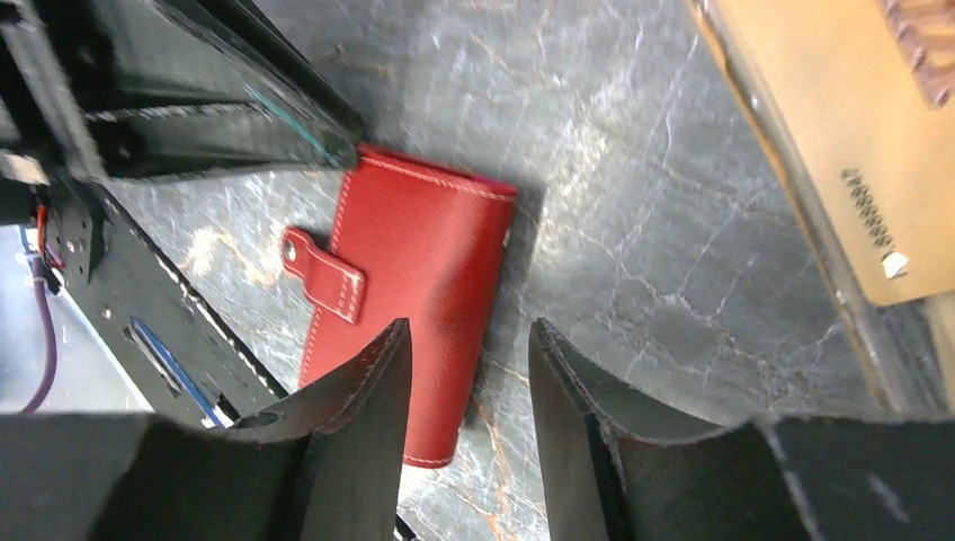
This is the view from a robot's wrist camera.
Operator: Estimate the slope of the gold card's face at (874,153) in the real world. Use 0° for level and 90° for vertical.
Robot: 4 degrees
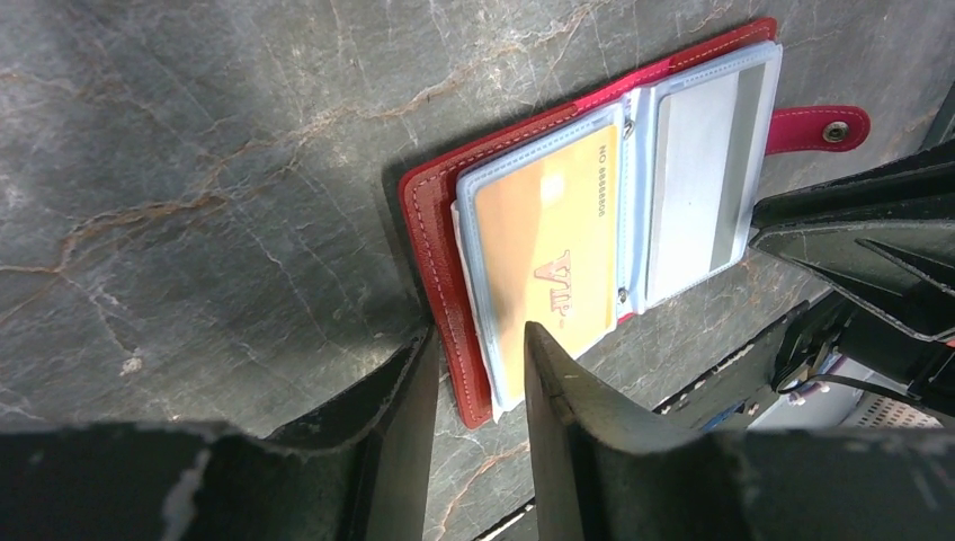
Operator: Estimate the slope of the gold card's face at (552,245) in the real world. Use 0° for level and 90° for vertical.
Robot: 1 degree
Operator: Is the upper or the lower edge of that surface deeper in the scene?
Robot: lower
